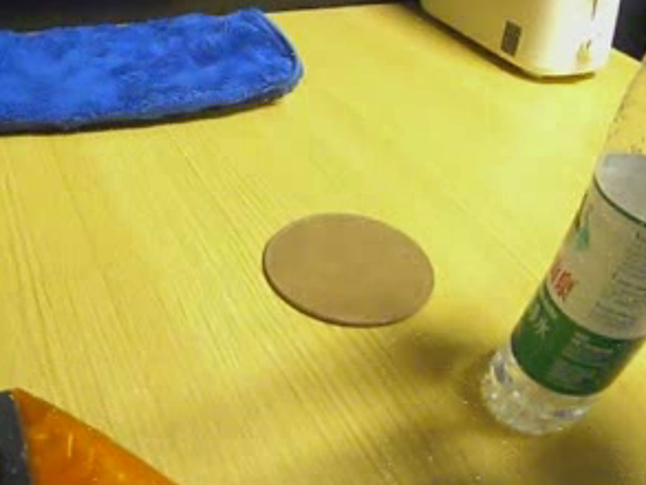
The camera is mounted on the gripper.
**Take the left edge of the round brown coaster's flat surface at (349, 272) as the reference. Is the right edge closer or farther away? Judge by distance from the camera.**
Farther away.

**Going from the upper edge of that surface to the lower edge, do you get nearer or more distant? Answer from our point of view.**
Nearer.

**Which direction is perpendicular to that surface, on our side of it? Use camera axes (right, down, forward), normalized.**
(0.23, -0.76, -0.61)

